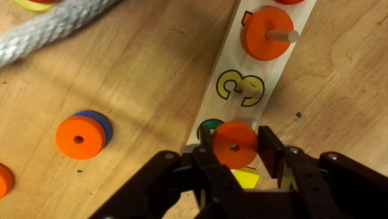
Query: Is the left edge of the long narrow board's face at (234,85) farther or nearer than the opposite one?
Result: Nearer
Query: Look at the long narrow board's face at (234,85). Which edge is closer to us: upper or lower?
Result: The upper edge
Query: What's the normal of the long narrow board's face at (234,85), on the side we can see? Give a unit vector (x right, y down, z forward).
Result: [0.11, 0.36, -0.93]
